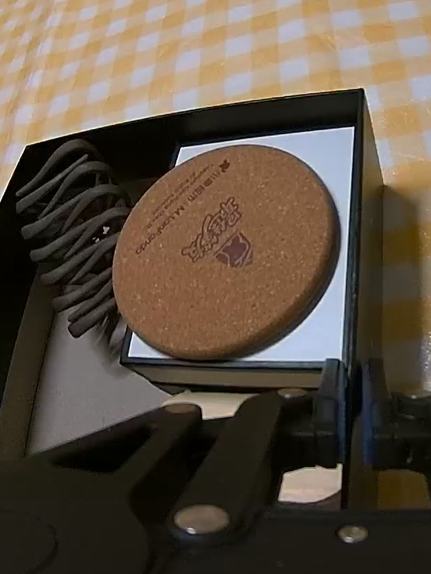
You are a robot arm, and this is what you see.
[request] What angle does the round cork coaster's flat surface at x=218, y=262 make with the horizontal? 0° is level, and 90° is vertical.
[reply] 4°
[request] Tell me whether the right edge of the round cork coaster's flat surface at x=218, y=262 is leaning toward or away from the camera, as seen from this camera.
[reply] Toward the camera
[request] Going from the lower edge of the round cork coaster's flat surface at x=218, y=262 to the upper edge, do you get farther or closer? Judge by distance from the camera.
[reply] Farther
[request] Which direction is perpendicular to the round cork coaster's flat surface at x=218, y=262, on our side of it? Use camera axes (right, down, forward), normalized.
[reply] x=-0.41, y=-0.42, z=-0.81
